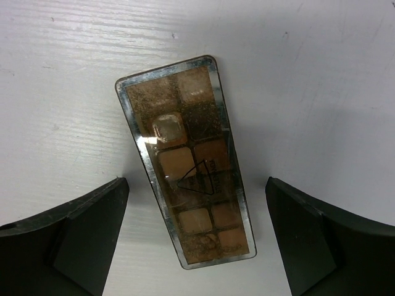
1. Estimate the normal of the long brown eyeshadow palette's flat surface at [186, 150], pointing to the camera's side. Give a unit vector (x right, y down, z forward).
(0.00, 0.38, -0.92)
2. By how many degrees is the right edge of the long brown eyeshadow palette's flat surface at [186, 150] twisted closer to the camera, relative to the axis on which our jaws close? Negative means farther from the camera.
0
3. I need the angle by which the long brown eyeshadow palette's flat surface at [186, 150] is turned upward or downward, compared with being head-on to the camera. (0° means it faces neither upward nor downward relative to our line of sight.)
down by 23 degrees
